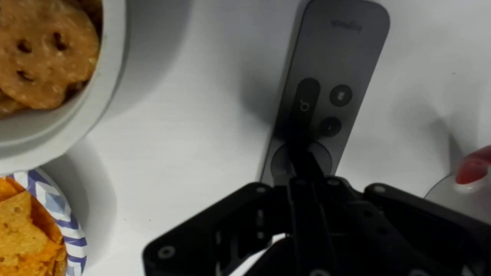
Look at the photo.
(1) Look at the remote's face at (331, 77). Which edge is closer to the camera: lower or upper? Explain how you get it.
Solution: Normal (right, down, forward): x=0.02, y=0.41, z=-0.91
Result: the upper edge
